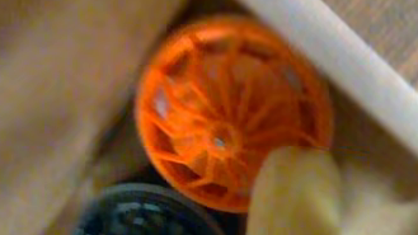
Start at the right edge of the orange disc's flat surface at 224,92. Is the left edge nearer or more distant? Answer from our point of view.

More distant

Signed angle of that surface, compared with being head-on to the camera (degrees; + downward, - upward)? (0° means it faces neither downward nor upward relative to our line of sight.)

4

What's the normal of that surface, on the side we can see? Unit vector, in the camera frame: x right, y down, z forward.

x=-0.18, y=0.13, z=-0.98

